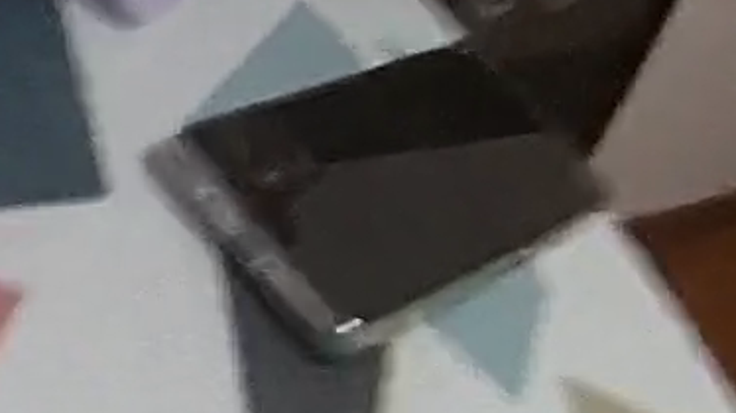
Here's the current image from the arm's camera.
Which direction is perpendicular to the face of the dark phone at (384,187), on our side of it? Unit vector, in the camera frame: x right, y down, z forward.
[0.47, -0.71, -0.53]
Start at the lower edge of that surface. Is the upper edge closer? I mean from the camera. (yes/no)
No.
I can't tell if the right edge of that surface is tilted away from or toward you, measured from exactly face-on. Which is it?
Away.
